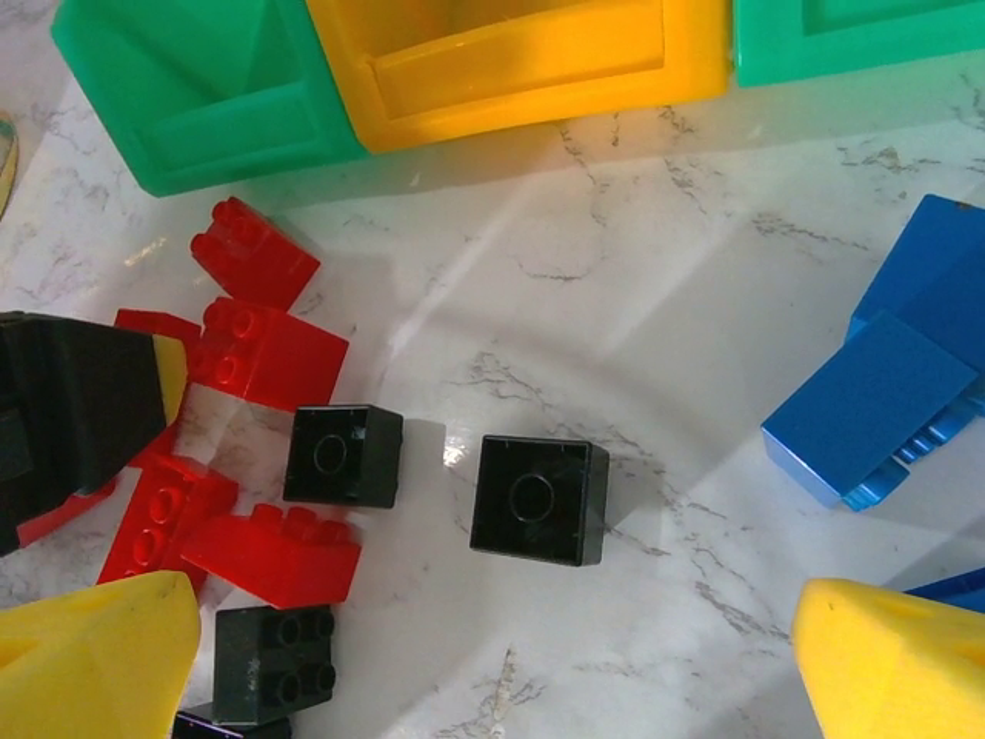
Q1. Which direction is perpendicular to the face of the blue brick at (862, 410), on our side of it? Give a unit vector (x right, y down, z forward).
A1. (-0.41, -0.24, -0.88)

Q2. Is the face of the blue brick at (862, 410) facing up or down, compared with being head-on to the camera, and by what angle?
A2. 11 degrees up

